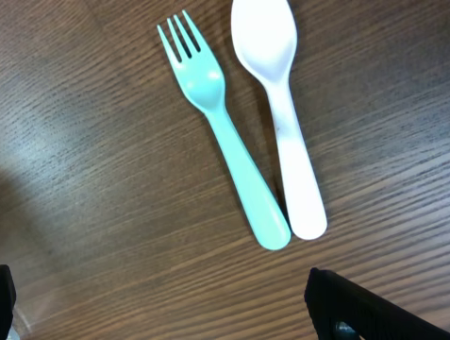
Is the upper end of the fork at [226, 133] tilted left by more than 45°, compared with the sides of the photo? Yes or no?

No

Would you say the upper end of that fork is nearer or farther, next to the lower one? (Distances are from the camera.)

Nearer

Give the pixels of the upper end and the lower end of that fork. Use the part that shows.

[170, 17] and [280, 248]

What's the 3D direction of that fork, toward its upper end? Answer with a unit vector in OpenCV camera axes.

(-0.42, -0.86, -0.29)

